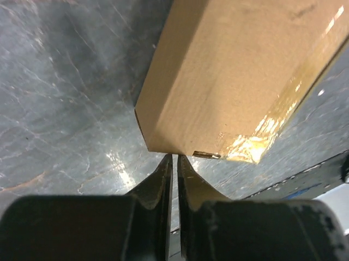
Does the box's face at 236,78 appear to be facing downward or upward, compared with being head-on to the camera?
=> downward
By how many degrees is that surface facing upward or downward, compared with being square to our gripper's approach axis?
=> upward by 13°
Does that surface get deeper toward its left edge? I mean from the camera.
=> no
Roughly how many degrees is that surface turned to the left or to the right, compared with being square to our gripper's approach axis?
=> to the right by 17°
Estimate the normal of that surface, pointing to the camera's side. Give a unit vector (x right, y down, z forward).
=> x=0.28, y=0.56, z=-0.78
